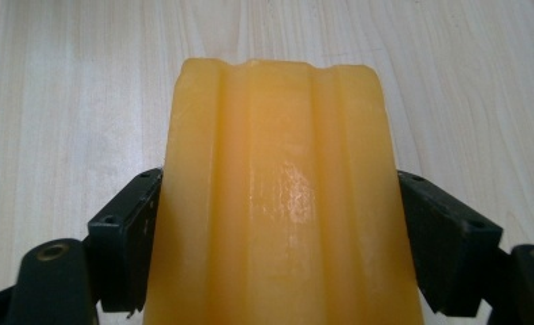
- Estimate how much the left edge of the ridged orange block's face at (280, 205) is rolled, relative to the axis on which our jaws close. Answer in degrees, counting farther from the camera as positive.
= 1
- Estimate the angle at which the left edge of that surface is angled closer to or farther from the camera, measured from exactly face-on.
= Closer by 6 degrees
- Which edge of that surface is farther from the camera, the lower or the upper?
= Upper
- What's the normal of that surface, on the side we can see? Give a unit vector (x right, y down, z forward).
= x=0.06, y=-0.28, z=-0.96
